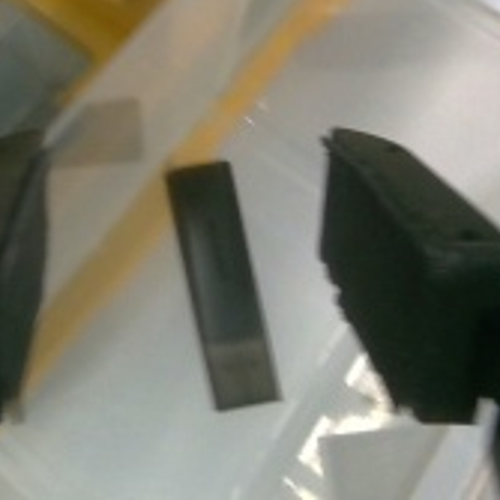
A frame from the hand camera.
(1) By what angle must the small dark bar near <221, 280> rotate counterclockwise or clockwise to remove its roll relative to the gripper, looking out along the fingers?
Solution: Turn it CW by 13 degrees
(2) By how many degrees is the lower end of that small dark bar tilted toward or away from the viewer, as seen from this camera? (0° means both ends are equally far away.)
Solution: Toward by 7 degrees
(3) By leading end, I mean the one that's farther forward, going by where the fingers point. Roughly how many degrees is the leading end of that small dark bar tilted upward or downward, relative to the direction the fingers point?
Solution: Up by 52 degrees
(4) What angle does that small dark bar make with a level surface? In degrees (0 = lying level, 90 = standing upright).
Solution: 3 degrees
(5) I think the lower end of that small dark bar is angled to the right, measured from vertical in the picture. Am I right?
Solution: Yes
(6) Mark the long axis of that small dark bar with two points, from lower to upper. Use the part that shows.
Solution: <250, 406> and <195, 165>
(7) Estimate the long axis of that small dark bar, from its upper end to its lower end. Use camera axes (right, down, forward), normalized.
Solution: [0.22, 0.96, -0.15]
